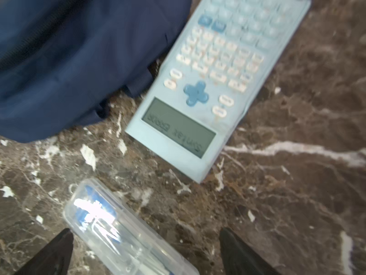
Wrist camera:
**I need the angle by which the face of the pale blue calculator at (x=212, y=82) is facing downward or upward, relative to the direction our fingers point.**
34 degrees up

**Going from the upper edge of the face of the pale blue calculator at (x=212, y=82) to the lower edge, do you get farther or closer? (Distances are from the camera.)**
closer

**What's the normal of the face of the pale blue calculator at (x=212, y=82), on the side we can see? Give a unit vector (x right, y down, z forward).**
x=0.03, y=-0.13, z=-0.99

